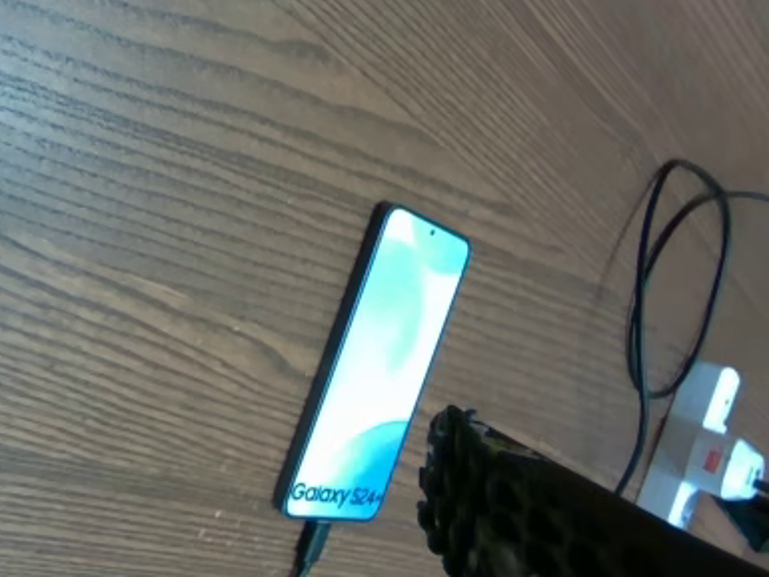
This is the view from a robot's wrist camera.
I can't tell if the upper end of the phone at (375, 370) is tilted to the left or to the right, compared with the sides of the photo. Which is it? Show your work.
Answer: Ends: upper (431, 216); lower (316, 530)
Result: Right.
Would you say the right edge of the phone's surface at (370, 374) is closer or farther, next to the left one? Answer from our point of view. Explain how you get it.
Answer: Normal (right, down, forward): [0.75, 0.25, -0.61]
Result: Farther.
